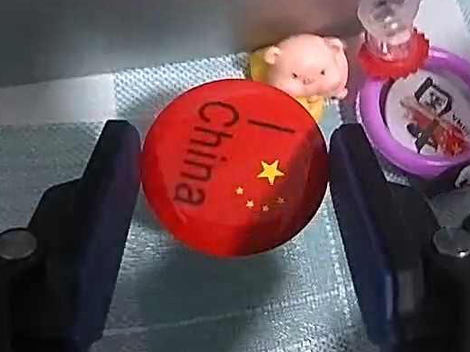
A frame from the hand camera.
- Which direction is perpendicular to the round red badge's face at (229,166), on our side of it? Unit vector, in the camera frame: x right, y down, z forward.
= (-0.07, -0.29, -0.96)
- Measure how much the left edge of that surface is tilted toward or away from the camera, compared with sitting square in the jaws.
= away by 5 degrees
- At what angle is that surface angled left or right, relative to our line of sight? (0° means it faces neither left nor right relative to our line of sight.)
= left by 4 degrees
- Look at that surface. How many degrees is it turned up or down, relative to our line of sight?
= up by 18 degrees
